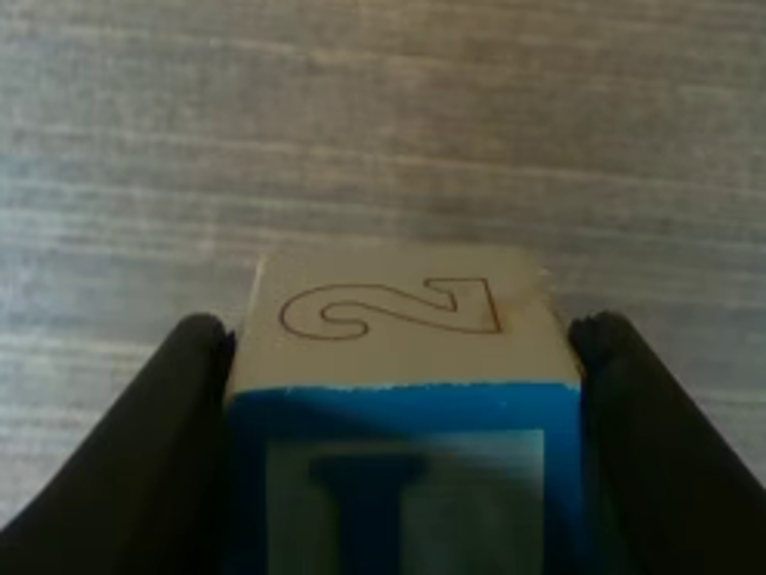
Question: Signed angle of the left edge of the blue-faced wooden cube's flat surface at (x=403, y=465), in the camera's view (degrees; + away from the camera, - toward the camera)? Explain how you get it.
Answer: Normal (right, down, forward): [0.04, 0.36, -0.93]
Result: -4

